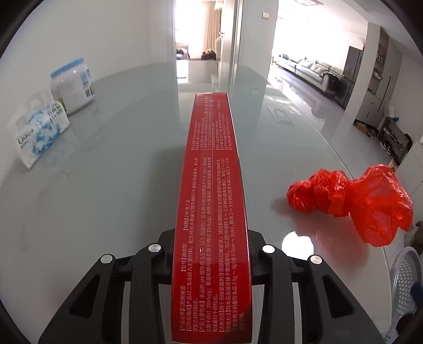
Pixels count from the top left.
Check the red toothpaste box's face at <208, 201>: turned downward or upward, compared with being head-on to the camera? Up
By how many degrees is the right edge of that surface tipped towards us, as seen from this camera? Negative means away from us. 2
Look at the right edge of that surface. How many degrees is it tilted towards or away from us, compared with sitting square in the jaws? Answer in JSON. {"direction": "towards", "degrees": 2}
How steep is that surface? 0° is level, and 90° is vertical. 4 degrees
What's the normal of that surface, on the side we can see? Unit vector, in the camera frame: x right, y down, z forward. x=-0.01, y=-0.64, z=-0.77
